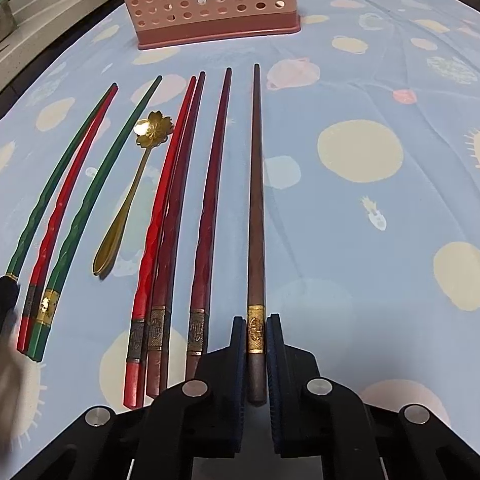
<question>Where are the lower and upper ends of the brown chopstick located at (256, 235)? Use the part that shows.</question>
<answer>(256, 407) and (256, 64)</answer>
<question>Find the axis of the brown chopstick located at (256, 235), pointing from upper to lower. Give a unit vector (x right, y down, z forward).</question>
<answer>x=-0.03, y=0.84, z=-0.53</answer>
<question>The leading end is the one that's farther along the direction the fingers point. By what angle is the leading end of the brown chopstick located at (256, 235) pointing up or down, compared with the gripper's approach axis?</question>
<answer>up by 45°</answer>
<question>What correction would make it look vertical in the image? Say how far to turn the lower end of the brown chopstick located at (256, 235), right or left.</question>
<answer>0°</answer>
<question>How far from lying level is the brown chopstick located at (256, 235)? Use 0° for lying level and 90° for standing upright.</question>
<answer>2°</answer>
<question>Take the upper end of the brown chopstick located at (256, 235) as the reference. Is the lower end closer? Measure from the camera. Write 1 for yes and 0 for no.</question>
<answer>1</answer>
